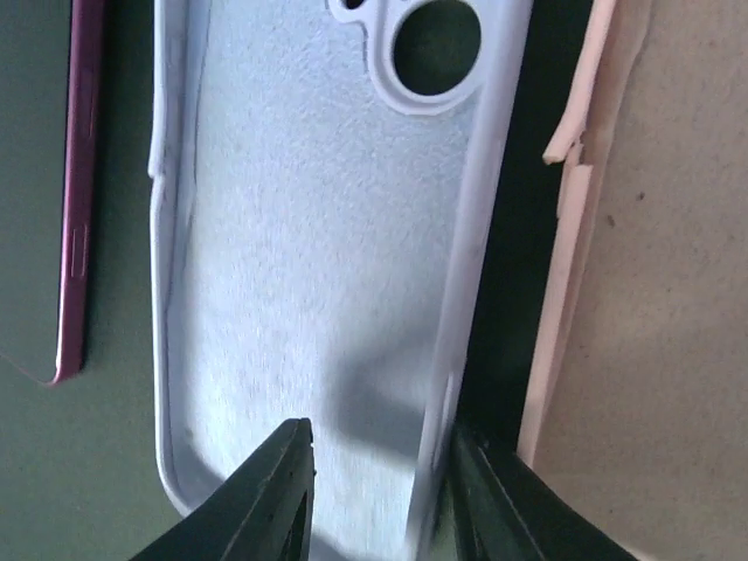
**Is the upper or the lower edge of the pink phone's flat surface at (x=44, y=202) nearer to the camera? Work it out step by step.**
Normal (right, down, forward): x=-0.42, y=0.21, z=-0.88
Result: Upper

